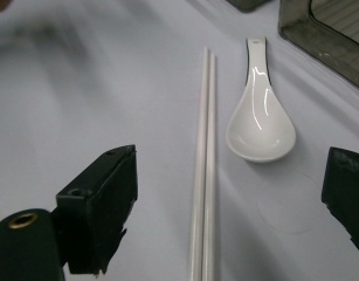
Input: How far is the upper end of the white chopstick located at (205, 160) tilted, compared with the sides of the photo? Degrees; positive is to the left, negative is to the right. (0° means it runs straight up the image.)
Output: -2
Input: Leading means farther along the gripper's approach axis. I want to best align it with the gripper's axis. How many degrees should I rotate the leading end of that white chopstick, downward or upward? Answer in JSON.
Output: {"turn": "down", "degrees": 41}
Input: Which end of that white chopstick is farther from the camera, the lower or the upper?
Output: the upper end
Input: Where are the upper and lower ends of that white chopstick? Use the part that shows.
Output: (209, 48) and (201, 280)
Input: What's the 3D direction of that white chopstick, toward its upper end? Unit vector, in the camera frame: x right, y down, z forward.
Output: x=0.08, y=-0.86, z=0.51
